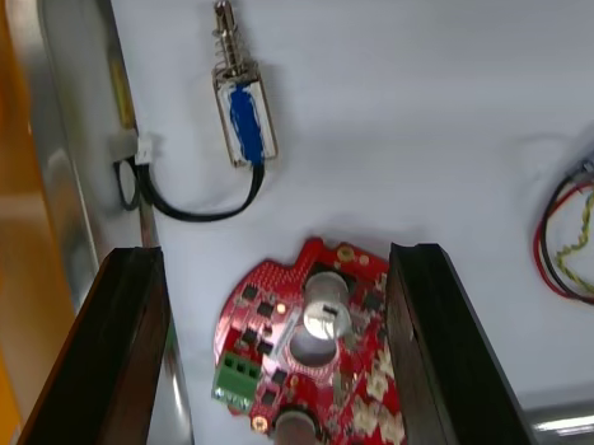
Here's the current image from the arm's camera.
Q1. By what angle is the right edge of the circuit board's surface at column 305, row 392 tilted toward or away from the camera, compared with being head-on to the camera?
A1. 6 degrees toward

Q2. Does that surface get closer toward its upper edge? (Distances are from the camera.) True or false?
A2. True

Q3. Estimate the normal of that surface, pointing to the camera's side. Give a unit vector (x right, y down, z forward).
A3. x=-0.08, y=0.51, z=-0.86

